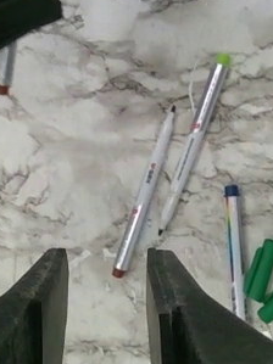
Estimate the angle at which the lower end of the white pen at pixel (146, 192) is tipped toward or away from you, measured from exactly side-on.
away by 9 degrees
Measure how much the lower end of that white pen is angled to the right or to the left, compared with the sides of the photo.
left by 19 degrees
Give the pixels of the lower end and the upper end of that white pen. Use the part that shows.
(117, 277) and (175, 107)
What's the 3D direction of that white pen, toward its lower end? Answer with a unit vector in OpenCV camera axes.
x=-0.31, y=0.94, z=0.14
